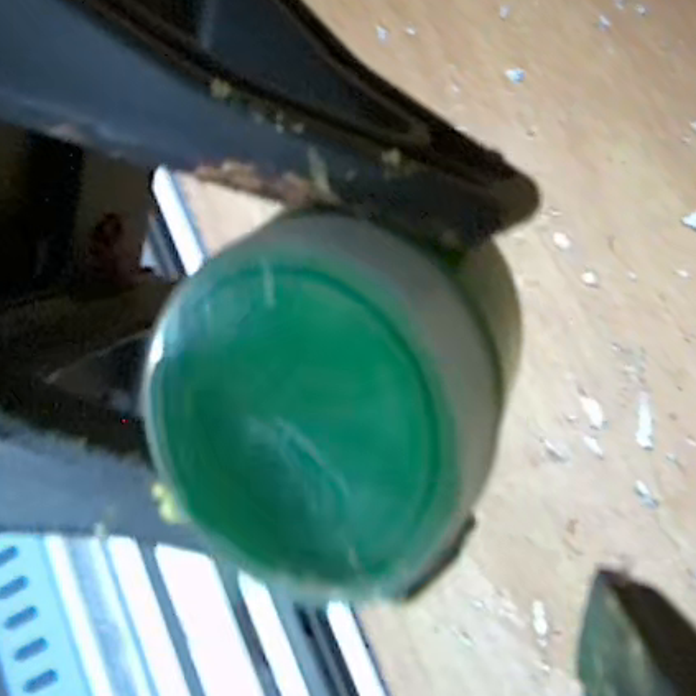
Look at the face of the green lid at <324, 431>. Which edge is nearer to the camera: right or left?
Right.

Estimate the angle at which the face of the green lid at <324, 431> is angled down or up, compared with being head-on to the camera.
18° down.

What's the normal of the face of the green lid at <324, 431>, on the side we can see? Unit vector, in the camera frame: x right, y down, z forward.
x=-0.20, y=0.24, z=-0.95

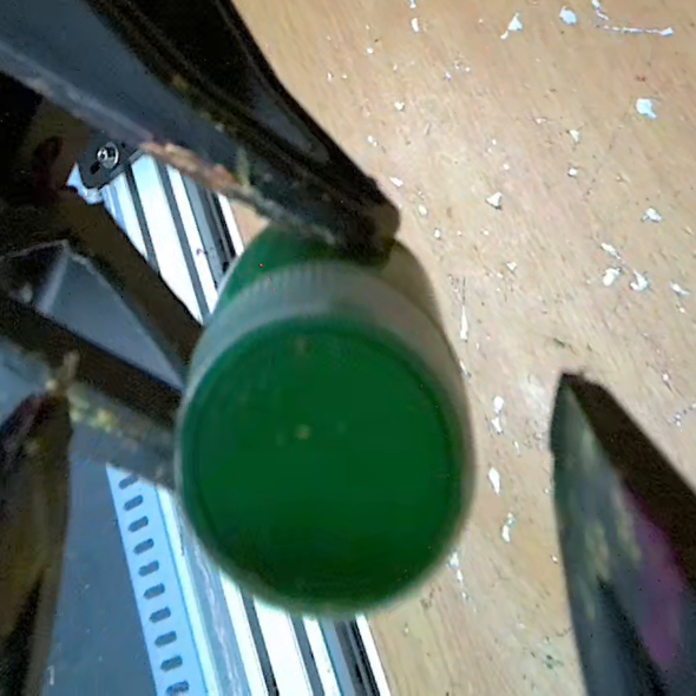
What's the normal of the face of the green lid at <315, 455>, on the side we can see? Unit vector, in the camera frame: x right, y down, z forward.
x=-0.02, y=0.39, z=-0.92

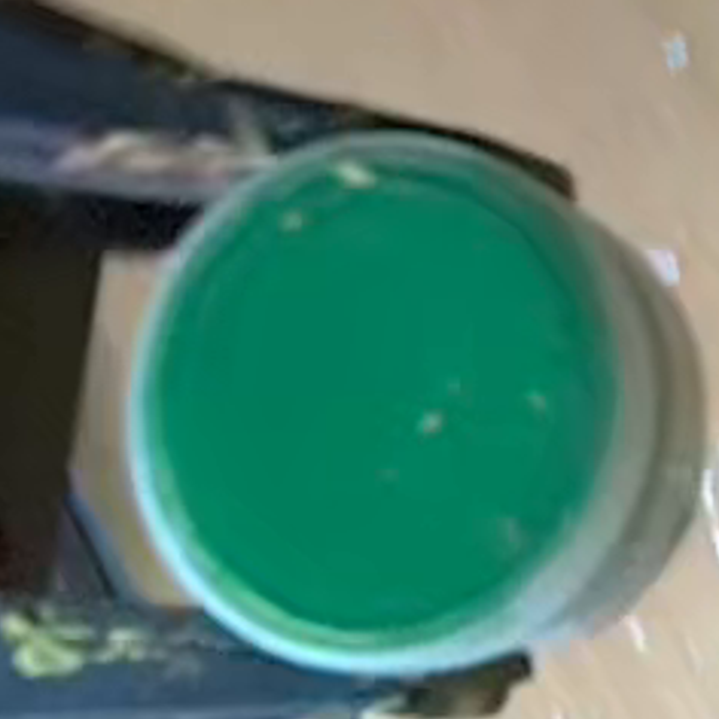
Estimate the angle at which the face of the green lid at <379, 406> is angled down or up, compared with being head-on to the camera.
1° up.

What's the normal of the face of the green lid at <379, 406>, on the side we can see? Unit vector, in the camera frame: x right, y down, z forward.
x=-0.25, y=-0.04, z=-0.97

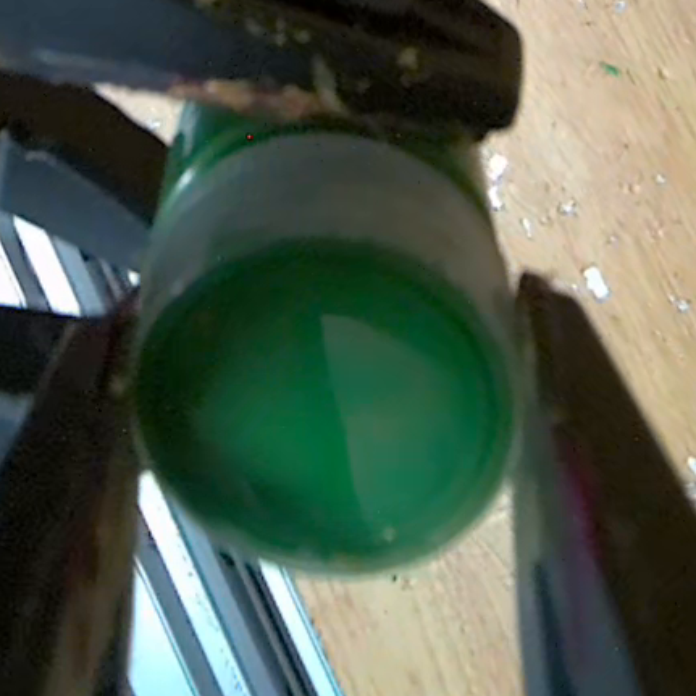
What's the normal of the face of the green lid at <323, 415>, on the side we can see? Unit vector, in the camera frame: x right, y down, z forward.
x=-0.01, y=0.57, z=-0.82

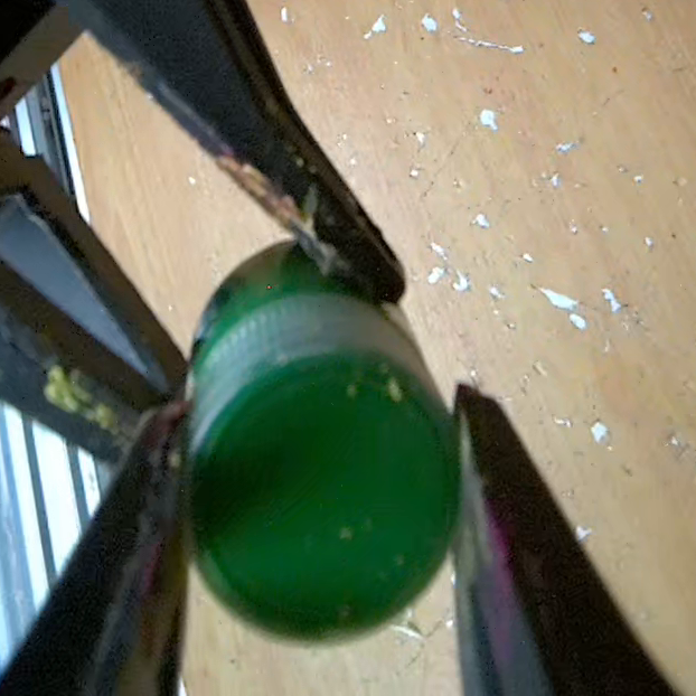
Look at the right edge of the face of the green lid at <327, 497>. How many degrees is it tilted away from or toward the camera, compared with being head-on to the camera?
3° away.

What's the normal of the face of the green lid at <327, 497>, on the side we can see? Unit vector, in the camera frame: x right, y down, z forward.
x=0.08, y=0.41, z=-0.91

